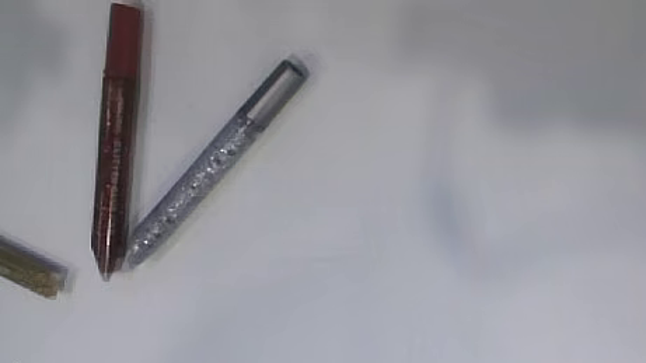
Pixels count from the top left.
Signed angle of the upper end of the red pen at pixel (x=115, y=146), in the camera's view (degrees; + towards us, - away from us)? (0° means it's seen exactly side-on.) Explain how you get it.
Ends: upper (x=127, y=5); lower (x=105, y=279)
Axis, lower to upper (right, down, forward): x=0.14, y=-0.99, z=0.01
Result: -1

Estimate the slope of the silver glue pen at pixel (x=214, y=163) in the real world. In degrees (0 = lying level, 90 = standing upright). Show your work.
Ends: upper (x=300, y=65); lower (x=126, y=264)
Axis, lower to upper (right, down, forward): x=0.66, y=-0.70, z=-0.27
Up: x=-0.39, y=-0.01, z=-0.92
Result: 0°

